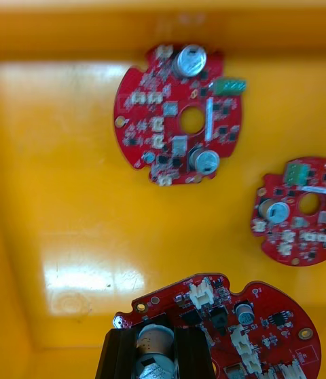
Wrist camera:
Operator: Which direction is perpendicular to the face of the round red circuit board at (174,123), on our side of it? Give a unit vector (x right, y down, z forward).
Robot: x=0.22, y=0.28, z=-0.93
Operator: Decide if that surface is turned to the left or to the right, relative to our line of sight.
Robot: Right.
